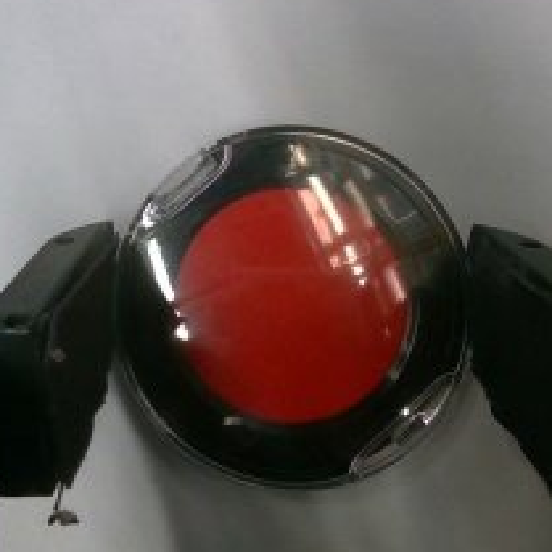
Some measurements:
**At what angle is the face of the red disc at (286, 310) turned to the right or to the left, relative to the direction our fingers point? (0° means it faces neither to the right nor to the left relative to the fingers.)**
left by 3°

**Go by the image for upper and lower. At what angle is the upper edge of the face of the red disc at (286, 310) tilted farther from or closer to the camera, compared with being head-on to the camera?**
0°

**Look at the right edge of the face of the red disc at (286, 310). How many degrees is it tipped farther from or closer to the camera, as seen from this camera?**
farther by 3°

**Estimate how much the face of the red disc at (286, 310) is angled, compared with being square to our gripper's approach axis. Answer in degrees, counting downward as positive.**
-26

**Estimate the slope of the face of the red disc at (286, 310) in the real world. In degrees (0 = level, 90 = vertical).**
1°

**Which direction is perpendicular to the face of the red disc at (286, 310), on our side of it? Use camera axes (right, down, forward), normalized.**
(0.03, -0.06, -1.00)

